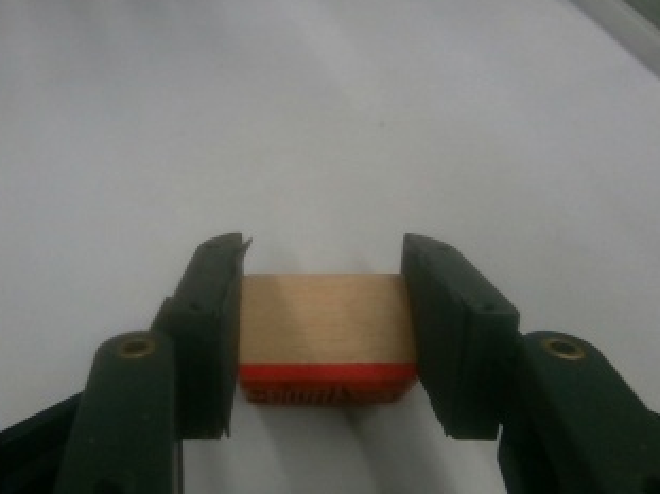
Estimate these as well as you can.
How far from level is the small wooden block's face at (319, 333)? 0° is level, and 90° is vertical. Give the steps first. Normal (right, down, forward): (0.10, -0.53, -0.84)
Up: (0.07, -0.48, -0.88)
Result: 4 degrees
